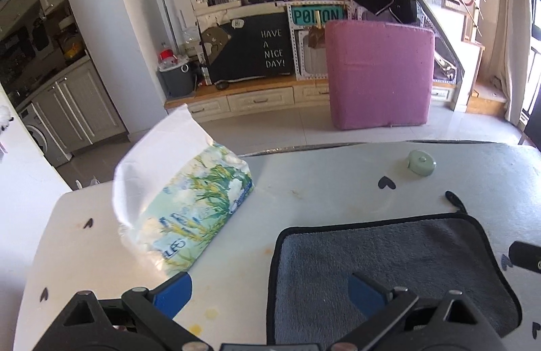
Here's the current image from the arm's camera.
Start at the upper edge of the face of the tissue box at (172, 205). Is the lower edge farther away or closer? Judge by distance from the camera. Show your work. Normal (right, down, forward): [0.43, -0.37, -0.82]
Result: closer
